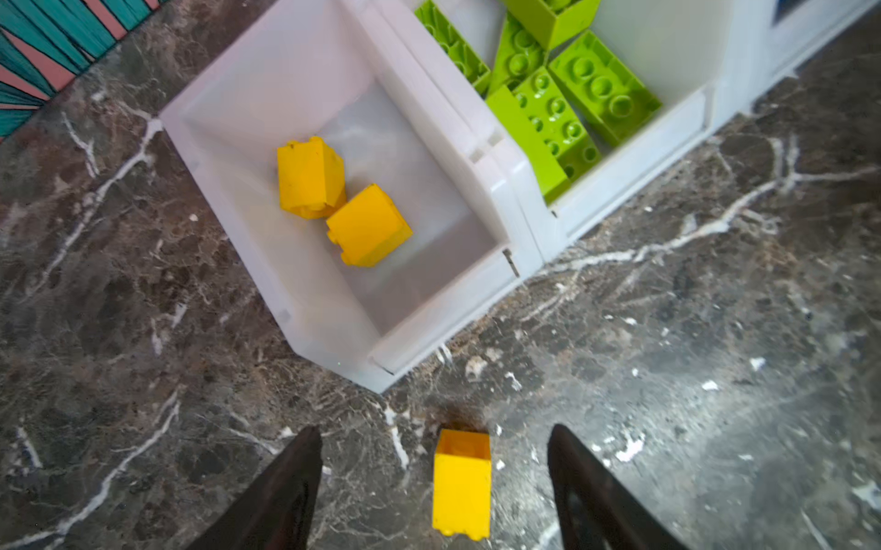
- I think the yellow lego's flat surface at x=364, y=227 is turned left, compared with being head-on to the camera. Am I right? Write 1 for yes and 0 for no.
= 1
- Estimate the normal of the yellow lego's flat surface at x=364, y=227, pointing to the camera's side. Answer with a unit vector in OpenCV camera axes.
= x=-0.12, y=0.01, z=-0.99
